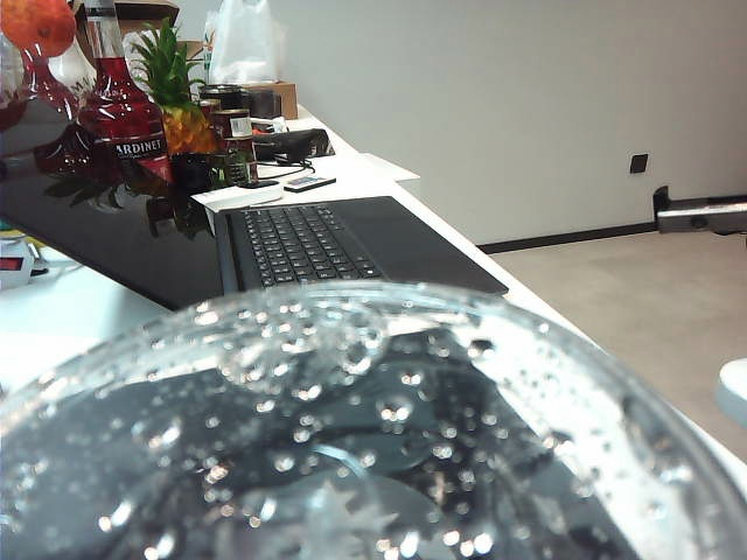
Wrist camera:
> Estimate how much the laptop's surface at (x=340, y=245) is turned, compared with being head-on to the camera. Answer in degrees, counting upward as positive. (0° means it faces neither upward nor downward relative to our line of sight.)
70
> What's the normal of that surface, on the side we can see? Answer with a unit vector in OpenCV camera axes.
[-0.01, -0.91, -0.41]
